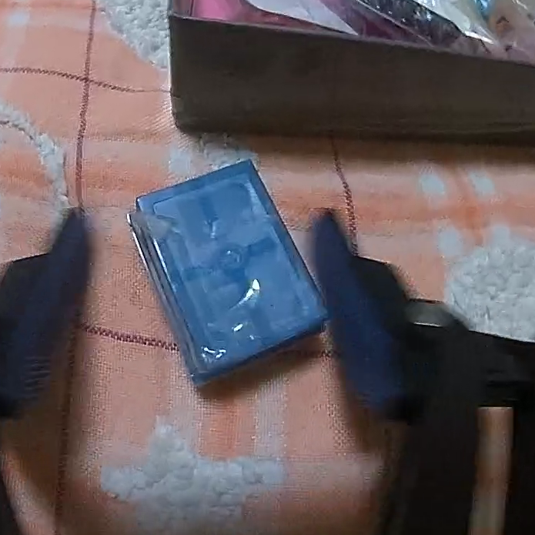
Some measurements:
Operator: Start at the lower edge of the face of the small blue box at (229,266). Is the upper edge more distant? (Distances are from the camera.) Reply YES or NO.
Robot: YES
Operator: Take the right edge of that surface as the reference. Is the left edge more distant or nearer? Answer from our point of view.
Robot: Nearer
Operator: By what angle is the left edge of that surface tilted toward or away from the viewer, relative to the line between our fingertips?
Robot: 4° toward
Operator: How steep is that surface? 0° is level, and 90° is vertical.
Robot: 5°
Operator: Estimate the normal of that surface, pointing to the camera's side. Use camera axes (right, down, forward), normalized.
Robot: x=0.22, y=-0.23, z=-0.95
